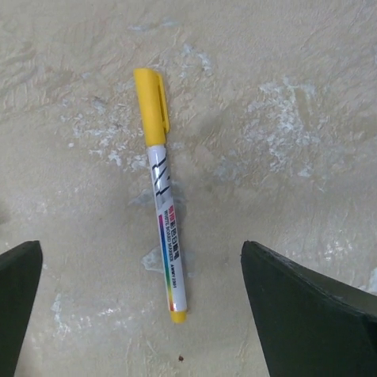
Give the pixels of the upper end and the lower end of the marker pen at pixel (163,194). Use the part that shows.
(147,67) and (179,323)
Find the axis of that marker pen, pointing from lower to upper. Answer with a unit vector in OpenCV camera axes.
[-0.12, -0.99, -0.08]
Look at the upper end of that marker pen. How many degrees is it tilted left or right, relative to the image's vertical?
7° left
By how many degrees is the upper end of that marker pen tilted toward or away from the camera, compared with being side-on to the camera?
6° toward
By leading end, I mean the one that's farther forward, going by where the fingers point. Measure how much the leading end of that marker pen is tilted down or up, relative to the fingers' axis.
48° up
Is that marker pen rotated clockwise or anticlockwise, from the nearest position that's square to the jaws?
anticlockwise
